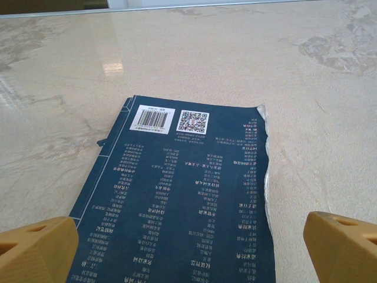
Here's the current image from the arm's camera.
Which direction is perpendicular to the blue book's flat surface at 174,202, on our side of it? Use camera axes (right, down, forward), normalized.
x=0.00, y=-0.58, z=-0.81
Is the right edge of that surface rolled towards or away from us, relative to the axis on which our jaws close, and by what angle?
0 degrees.
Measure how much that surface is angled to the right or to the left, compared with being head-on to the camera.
3 degrees to the left.
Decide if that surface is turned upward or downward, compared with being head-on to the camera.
Upward.
